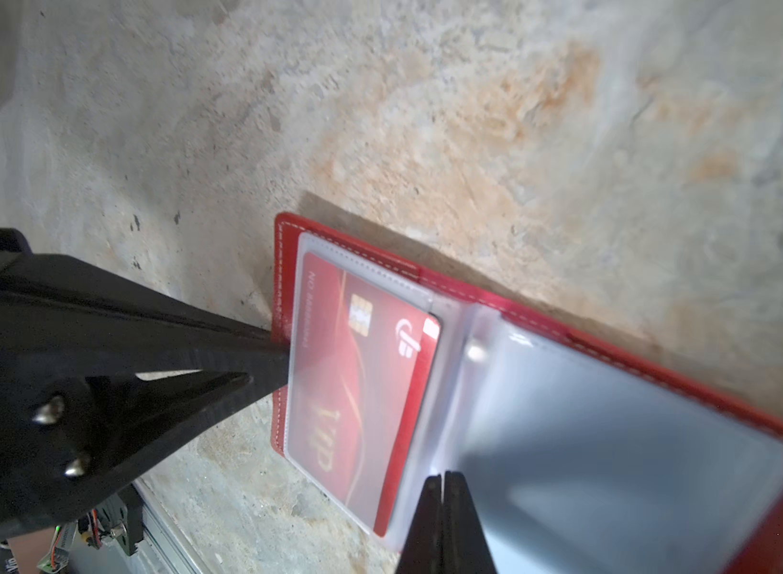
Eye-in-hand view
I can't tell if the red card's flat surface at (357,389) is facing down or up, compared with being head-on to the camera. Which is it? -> Down
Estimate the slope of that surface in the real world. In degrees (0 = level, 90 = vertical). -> 1 degree
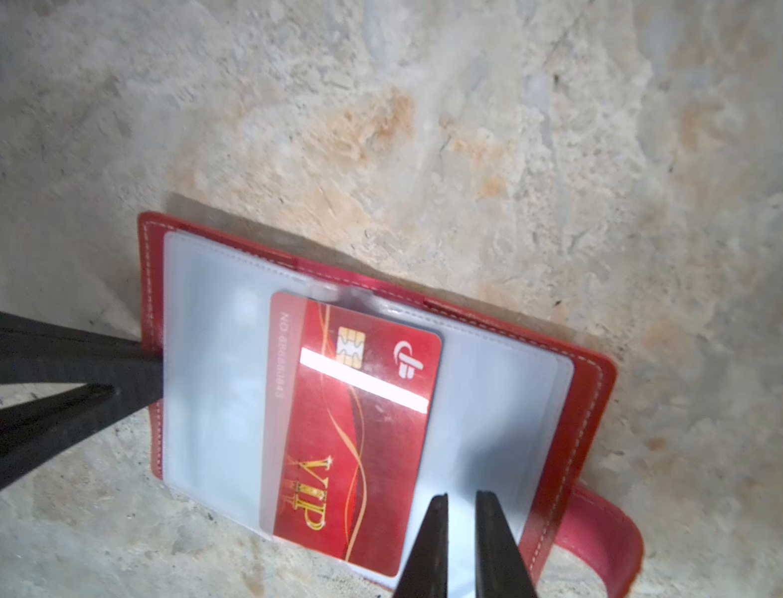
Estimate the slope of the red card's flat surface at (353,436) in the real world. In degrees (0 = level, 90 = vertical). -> 1 degree
